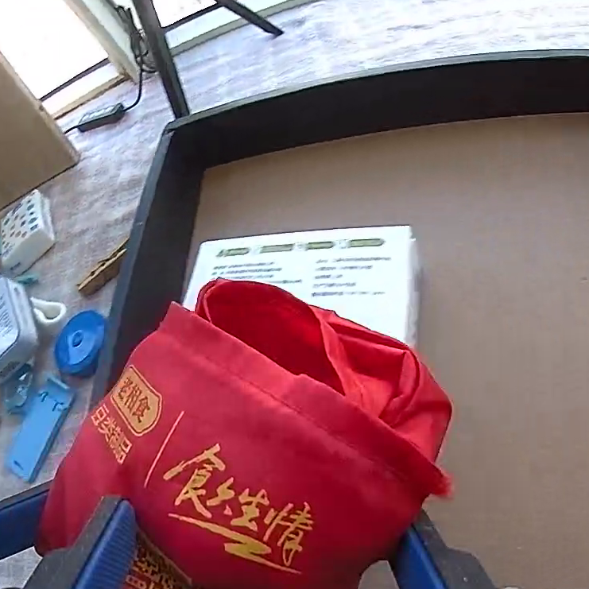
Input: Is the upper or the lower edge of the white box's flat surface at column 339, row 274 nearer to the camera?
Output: The lower edge.
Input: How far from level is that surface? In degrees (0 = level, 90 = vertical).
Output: 1°.
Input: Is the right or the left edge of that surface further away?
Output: The left edge.
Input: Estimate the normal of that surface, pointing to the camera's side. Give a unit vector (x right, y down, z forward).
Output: x=-0.34, y=-0.48, z=-0.81
